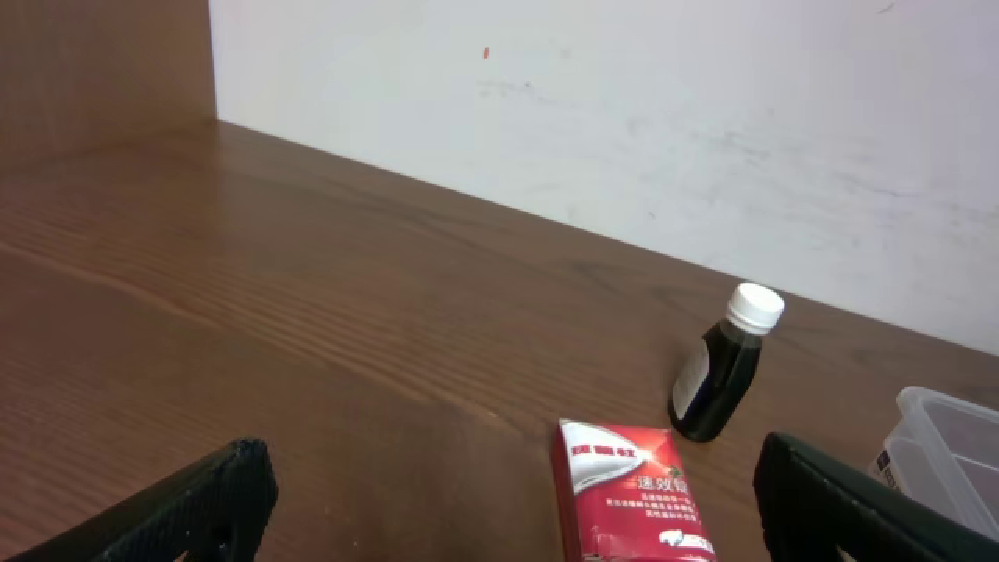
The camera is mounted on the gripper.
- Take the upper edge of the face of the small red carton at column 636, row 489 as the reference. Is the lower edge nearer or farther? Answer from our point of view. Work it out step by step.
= Normal (right, down, forward): x=0.12, y=-0.87, z=-0.48
Result: nearer
